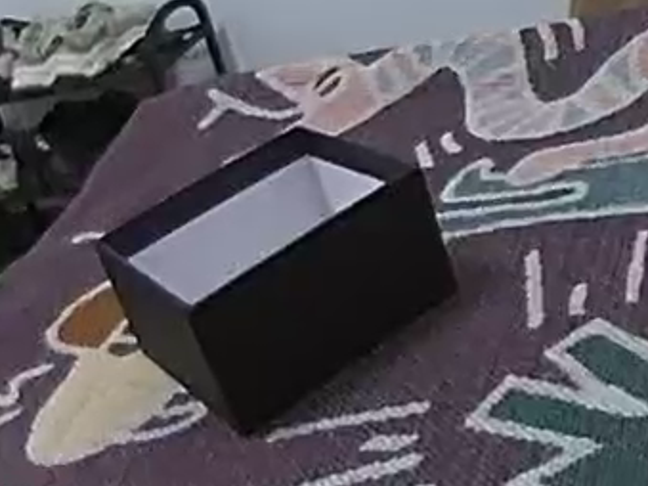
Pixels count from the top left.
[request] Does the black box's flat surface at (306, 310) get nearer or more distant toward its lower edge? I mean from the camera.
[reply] more distant
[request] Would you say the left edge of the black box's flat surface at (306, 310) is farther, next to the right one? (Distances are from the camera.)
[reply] no
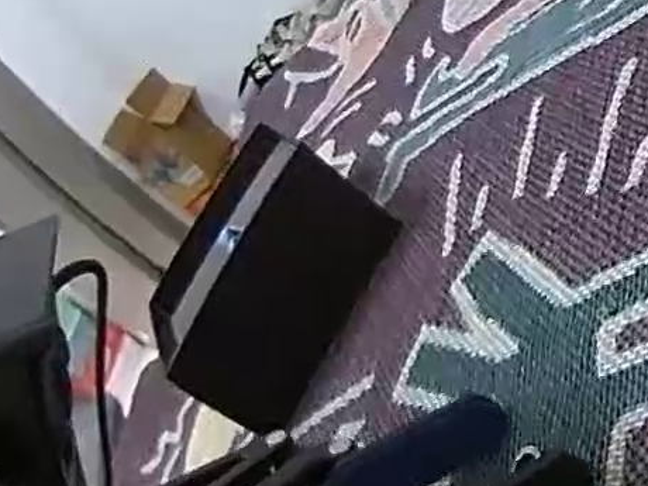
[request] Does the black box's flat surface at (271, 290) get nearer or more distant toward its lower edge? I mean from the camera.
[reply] more distant
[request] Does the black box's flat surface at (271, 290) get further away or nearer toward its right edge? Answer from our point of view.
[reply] further away
